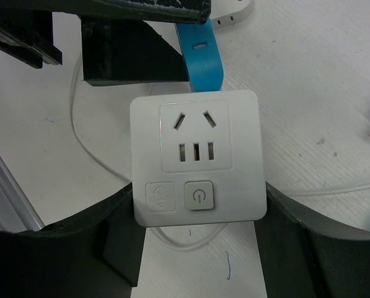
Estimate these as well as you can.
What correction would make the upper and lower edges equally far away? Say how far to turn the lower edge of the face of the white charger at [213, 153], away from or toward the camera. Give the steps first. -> Normal (right, down, forward): [-0.08, -0.11, -0.99]
Result: turn it away from the camera by 5 deg
